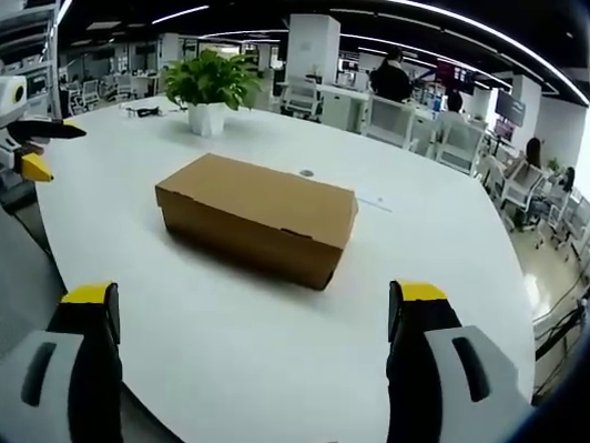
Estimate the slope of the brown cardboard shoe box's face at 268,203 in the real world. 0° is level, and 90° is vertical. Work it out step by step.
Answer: Normal (right, down, forward): [0.14, -0.77, -0.62]
Up: [0.15, -0.78, -0.61]
Result: 0°
